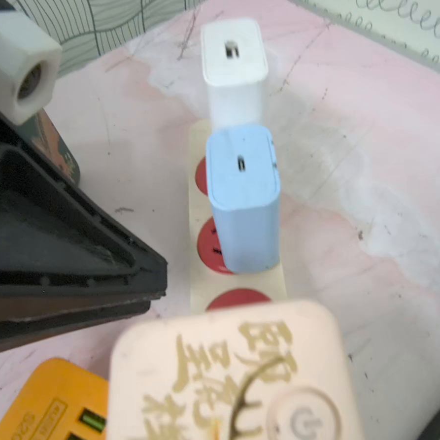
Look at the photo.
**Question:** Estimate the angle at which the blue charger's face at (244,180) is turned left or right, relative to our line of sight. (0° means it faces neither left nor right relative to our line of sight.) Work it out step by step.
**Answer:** Normal (right, down, forward): [-0.06, -0.64, -0.77]
Result: 0 degrees.

